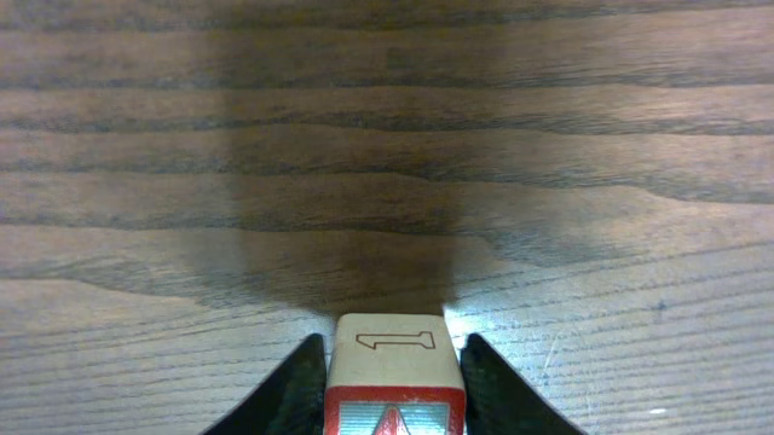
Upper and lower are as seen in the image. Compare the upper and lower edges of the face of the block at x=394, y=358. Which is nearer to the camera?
the lower edge
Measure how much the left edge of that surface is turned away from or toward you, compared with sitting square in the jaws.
1 degree toward me
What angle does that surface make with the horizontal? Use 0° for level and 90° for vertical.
84 degrees
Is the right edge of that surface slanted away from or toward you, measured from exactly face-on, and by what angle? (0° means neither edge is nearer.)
3 degrees away from me
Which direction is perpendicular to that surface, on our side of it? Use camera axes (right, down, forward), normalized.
[0.03, -0.93, -0.36]
